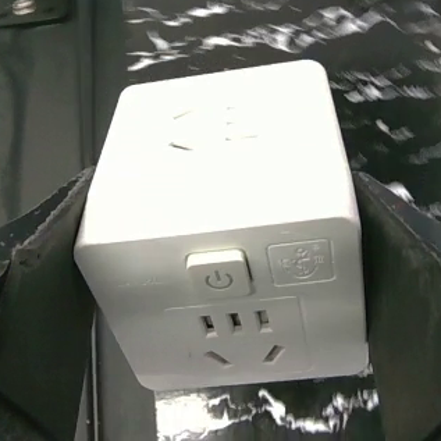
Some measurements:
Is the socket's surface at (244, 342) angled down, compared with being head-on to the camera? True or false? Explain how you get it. Normal (right, down, forward): (-0.03, 0.71, -0.71)
Result: True.
